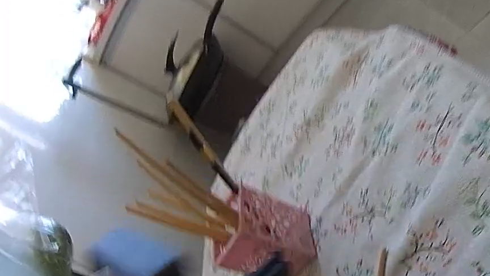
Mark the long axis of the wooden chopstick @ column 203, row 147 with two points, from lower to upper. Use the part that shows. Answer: column 238, row 193 and column 171, row 100
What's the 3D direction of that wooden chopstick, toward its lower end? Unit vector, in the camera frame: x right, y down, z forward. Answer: (0.53, 0.74, 0.40)
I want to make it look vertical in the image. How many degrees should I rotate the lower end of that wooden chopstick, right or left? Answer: turn it 36 degrees left
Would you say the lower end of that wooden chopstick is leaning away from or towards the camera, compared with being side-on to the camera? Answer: away
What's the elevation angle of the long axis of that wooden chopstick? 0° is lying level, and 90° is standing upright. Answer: 63 degrees
